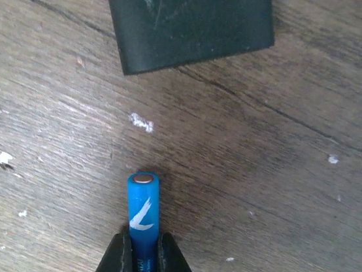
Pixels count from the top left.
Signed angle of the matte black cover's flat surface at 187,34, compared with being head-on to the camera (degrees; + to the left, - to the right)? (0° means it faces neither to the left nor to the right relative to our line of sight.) 0
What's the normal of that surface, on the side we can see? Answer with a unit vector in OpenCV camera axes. (-0.02, 0.18, -0.98)
